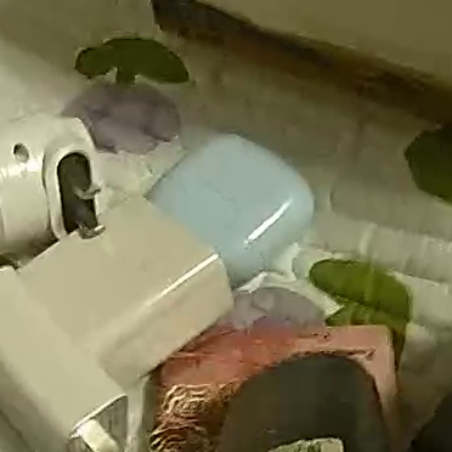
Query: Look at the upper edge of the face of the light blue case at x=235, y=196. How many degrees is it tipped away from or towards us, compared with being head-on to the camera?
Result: 35° away from us.
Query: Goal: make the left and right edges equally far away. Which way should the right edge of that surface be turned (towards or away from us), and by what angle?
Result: 0°.
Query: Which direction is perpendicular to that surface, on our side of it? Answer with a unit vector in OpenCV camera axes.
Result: [-0.02, -0.54, -0.84]
